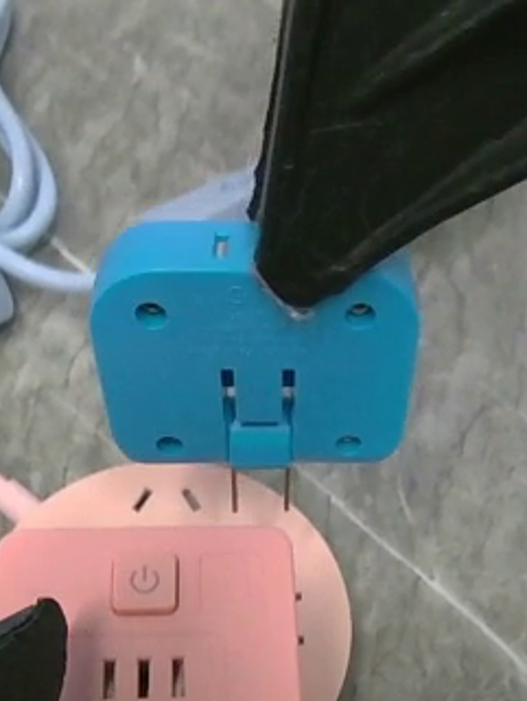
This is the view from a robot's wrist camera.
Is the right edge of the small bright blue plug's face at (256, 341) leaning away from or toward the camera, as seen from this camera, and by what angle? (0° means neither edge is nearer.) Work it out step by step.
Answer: Normal (right, down, forward): (0.02, 0.64, -0.77)
Result: Away from the camera by 1 degree
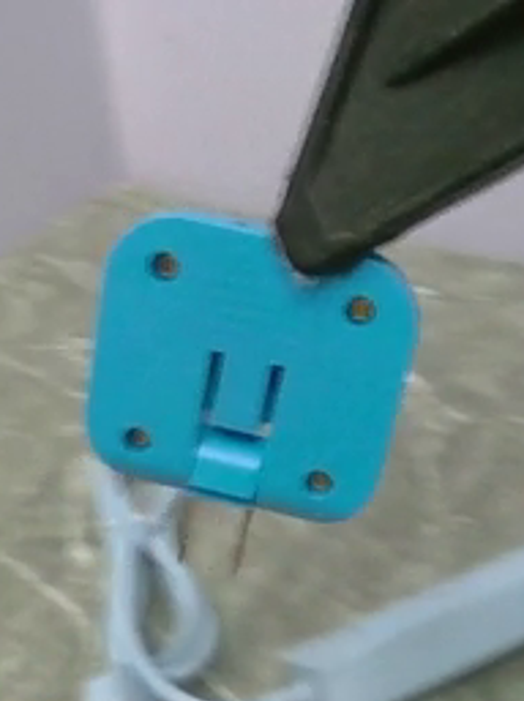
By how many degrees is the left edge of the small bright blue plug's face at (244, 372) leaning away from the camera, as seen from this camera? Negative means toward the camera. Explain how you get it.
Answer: Normal (right, down, forward): (-0.13, 0.16, -0.98)
Result: 8
